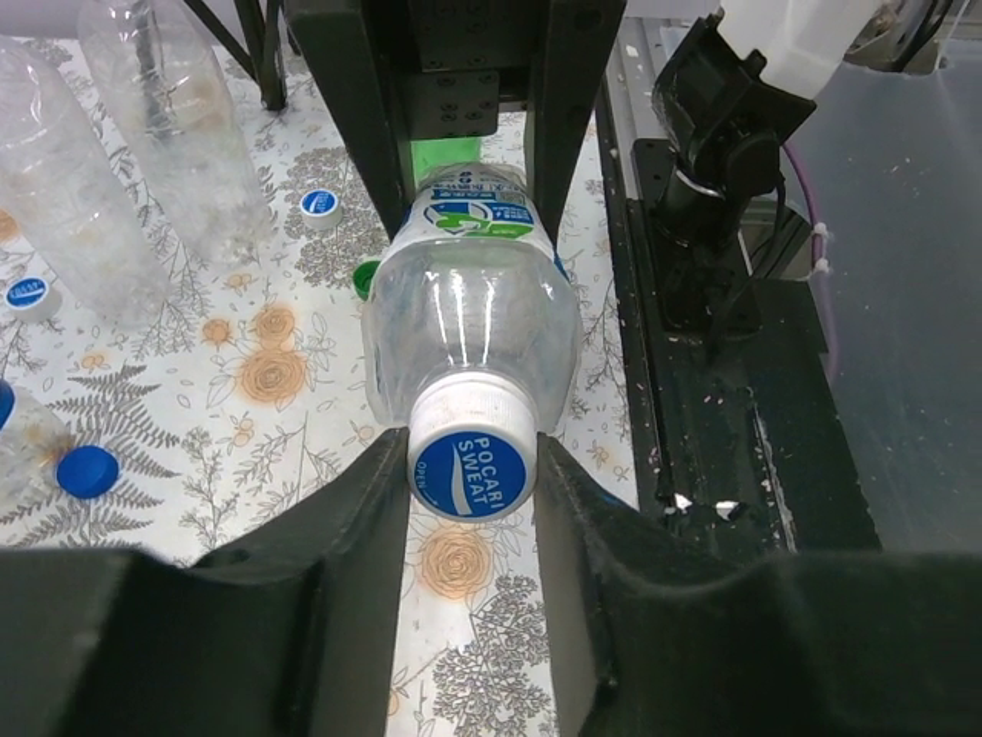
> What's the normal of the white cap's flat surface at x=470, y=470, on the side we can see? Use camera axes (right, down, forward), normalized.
[0.00, 0.44, -0.90]
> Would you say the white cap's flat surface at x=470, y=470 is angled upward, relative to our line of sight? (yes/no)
No.
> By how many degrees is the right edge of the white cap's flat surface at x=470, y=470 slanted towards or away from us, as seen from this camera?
Towards by 2 degrees.
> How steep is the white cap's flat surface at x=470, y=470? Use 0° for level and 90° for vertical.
57 degrees.
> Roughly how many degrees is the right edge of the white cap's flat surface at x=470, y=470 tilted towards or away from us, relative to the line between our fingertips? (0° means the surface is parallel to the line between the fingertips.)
0 degrees.
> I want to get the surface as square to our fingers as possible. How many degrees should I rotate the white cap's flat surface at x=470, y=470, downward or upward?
Turn it down by 23 degrees.
